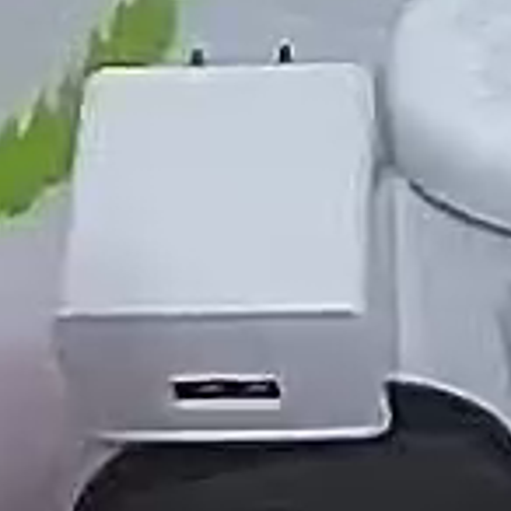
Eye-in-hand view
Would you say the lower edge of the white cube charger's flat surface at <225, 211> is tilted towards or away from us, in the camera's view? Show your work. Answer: Normal (right, down, forward): (-0.15, -0.66, -0.74)
Result: towards
